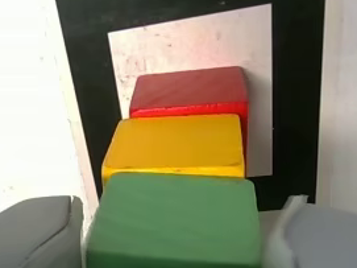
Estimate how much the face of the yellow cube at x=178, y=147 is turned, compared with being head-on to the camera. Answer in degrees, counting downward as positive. -64
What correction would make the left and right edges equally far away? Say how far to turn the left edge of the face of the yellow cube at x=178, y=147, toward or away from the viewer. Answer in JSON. {"turn": "toward", "degrees": 5}
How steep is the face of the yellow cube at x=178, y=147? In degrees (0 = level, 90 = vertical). 89°
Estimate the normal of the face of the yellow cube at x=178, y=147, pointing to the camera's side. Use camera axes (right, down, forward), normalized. [-0.04, -0.91, -0.41]
